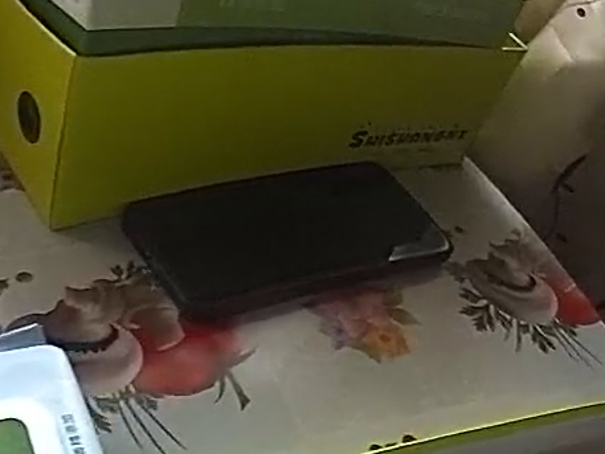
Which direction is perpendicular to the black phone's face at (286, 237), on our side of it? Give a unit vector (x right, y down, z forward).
(0.31, -0.71, -0.63)
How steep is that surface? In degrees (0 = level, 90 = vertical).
1°
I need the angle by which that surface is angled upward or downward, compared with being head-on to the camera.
47° up
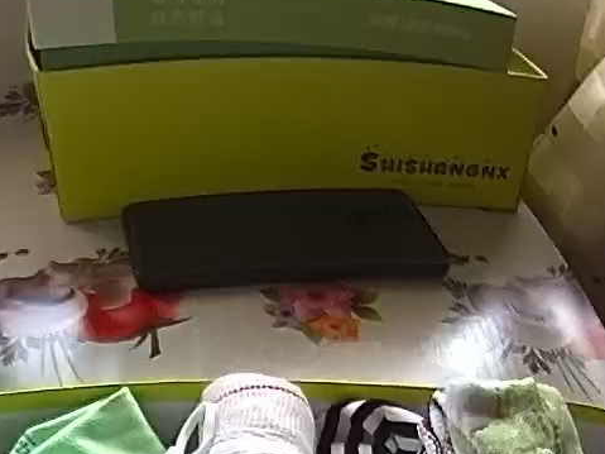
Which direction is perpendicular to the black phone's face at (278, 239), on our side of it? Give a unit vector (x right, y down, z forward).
(0.08, -0.82, -0.56)
